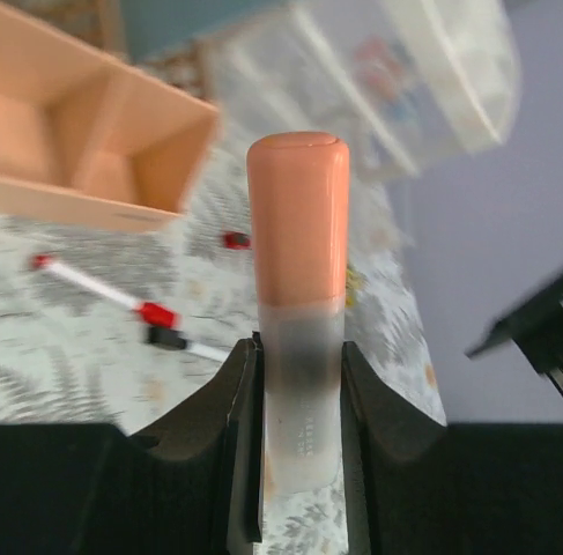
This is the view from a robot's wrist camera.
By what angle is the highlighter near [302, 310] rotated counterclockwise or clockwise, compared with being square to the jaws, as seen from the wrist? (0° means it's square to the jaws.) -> 0°
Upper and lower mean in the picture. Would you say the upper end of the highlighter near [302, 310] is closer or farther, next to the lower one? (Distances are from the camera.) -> Closer
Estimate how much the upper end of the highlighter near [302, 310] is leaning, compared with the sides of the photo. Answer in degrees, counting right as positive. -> 0
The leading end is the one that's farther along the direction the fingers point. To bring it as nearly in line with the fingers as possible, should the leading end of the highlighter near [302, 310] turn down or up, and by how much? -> Turn it down by 66°
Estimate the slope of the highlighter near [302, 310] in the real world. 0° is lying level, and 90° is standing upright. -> 27°
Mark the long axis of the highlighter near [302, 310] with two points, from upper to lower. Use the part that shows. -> [301, 132] and [303, 493]
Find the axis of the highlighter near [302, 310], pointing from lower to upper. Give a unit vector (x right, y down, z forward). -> x=-0.02, y=-0.90, z=-0.43
